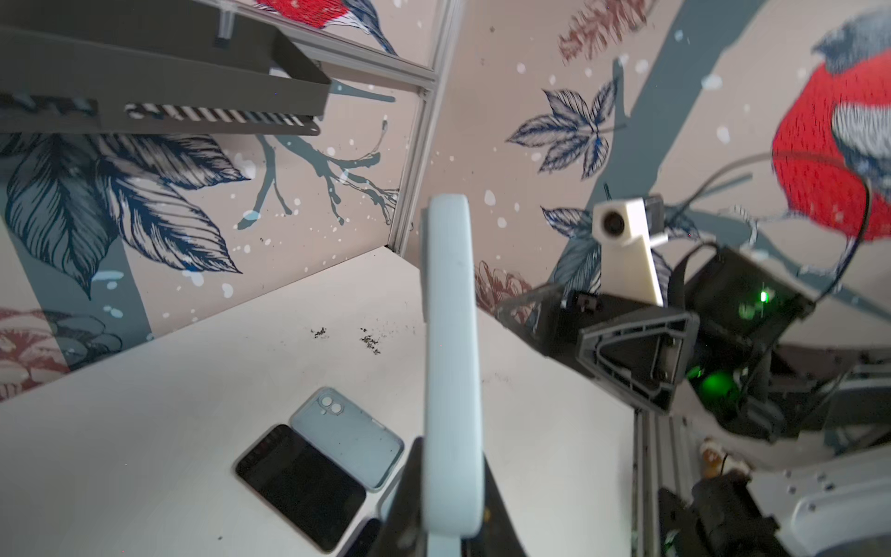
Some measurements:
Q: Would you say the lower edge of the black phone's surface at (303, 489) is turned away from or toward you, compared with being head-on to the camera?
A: toward
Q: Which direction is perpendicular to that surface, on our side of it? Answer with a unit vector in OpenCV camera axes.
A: [0.31, -0.80, -0.52]
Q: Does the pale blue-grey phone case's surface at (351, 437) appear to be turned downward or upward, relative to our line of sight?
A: up
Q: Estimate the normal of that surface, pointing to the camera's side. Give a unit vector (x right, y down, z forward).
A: [0.31, -0.81, -0.50]
